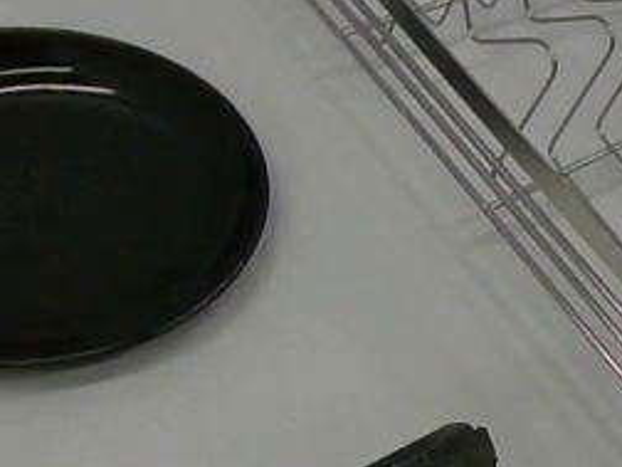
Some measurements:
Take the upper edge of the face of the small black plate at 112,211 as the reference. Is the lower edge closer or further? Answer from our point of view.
Closer.

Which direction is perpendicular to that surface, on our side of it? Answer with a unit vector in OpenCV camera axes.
x=-0.02, y=-0.54, z=-0.84

